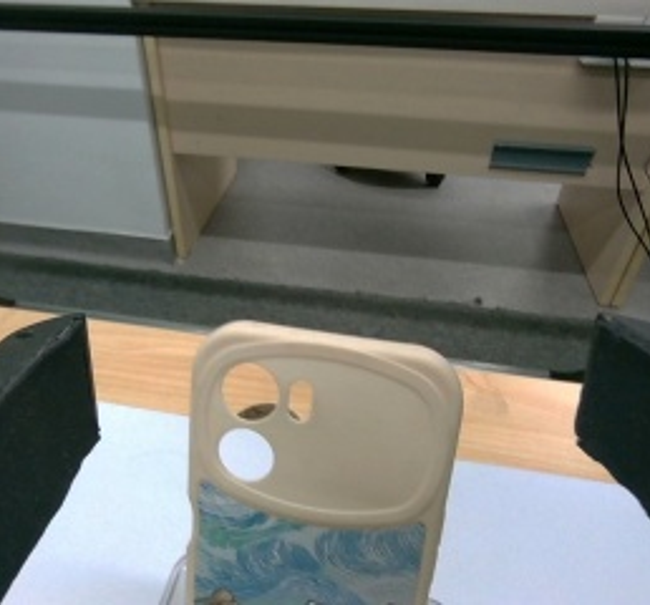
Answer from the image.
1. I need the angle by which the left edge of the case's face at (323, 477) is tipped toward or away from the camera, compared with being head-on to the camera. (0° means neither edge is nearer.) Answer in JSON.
{"direction": "away", "degrees": 10}
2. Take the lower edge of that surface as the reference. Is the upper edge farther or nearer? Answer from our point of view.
nearer
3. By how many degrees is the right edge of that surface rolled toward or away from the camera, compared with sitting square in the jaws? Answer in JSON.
{"direction": "toward", "degrees": 12}
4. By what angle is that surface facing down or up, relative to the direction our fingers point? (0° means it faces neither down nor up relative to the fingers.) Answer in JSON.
{"direction": "up", "degrees": 4}
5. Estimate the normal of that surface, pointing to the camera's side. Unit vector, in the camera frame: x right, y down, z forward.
(-0.14, 0.23, -0.96)
